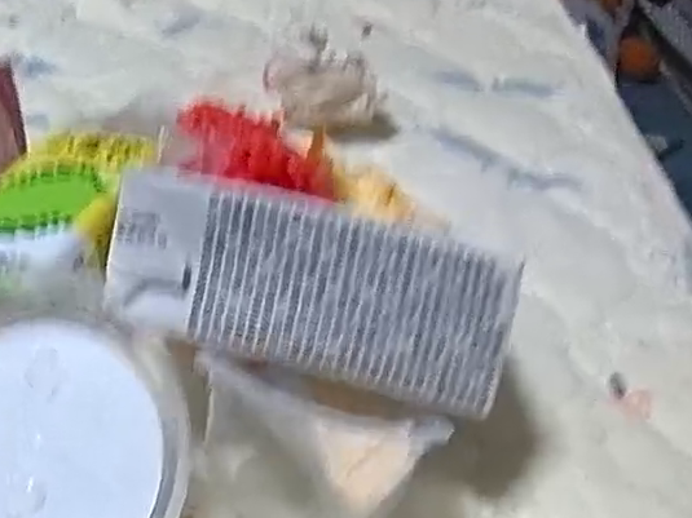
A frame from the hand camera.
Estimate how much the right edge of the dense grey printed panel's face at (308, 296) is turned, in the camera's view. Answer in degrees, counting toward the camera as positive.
0

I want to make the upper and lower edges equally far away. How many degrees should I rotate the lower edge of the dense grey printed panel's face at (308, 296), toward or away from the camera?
turn it toward the camera by 4°

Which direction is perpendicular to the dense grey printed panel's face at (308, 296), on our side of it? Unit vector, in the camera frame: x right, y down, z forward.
x=0.05, y=0.02, z=-1.00

